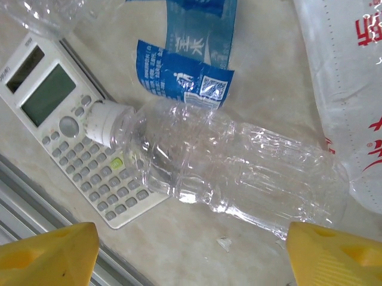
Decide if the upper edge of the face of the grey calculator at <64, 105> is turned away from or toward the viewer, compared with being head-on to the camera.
toward

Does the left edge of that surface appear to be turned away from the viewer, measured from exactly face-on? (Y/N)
Y

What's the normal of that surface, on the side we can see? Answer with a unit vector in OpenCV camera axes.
(-0.22, 0.27, -0.94)

